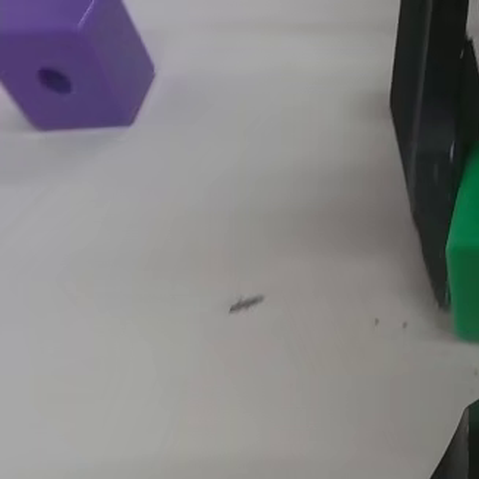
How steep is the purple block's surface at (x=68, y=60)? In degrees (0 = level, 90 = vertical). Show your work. Normal (right, down, forward): x=-0.15, y=0.76, z=-0.63
Up: x=-0.30, y=-0.71, z=-0.64
Result: 85 degrees
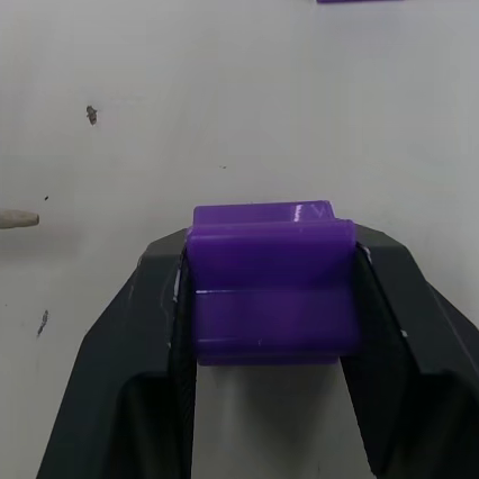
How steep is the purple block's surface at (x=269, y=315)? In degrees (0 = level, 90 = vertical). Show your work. Normal (right, down, forward): x=-0.05, y=-0.41, z=-0.91
Up: x=-0.09, y=-0.40, z=-0.91
Result: 2 degrees
